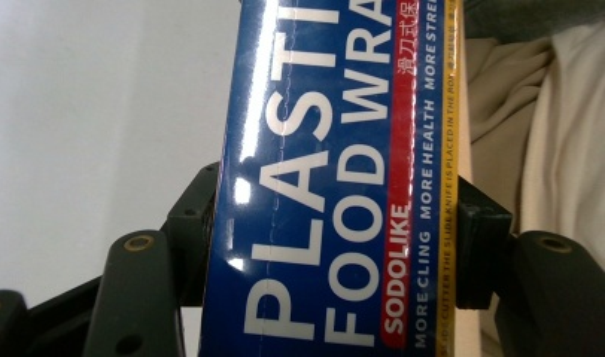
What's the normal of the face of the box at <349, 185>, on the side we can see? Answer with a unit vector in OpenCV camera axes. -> [-0.01, -0.18, -0.98]
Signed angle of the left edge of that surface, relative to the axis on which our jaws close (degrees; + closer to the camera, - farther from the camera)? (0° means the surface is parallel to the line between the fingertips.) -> -3
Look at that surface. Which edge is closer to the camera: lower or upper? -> the lower edge
